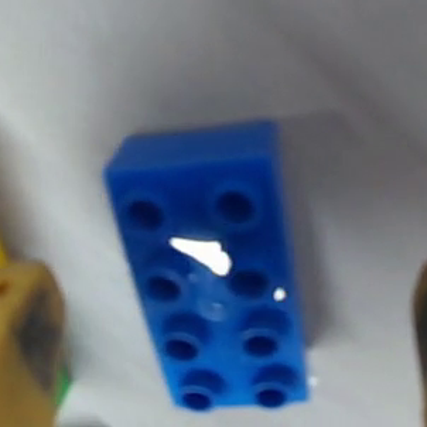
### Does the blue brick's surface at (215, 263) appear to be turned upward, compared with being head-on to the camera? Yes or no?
no

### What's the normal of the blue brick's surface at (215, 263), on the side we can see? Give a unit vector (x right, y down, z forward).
x=-0.07, y=0.48, z=-0.88

